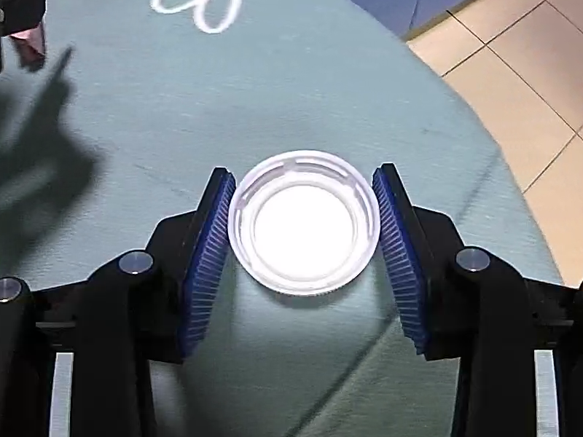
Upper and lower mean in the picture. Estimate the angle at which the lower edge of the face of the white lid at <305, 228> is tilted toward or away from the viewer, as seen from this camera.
11° toward.

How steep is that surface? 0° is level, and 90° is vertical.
7°.

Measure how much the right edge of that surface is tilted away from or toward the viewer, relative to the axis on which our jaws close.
1° toward.

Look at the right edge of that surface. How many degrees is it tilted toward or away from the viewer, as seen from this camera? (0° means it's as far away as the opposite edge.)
0°.

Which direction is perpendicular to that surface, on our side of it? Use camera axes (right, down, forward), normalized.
x=-0.04, y=-0.22, z=-0.97

